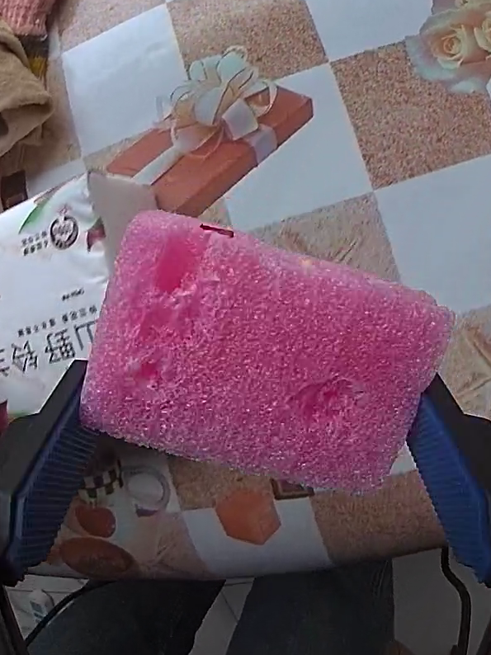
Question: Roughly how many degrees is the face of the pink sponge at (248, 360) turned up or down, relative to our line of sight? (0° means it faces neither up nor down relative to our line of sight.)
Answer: Down by 13 degrees.

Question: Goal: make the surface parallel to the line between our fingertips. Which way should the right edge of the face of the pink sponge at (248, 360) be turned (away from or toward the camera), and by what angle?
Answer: Turn it toward the camera by 2 degrees.

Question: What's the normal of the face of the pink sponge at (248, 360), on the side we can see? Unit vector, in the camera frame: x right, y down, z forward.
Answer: [0.02, 0.16, -0.99]

